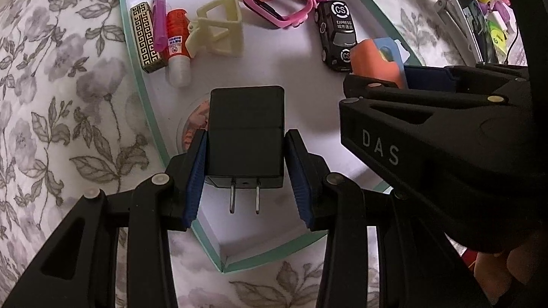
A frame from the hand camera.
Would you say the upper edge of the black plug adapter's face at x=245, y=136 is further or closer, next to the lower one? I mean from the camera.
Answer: further
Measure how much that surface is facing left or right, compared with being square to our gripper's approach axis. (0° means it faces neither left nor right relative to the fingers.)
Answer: 6 degrees left
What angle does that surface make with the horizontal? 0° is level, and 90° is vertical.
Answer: 3 degrees
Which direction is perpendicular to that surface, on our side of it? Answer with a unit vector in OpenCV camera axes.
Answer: x=0.05, y=-0.12, z=-0.99
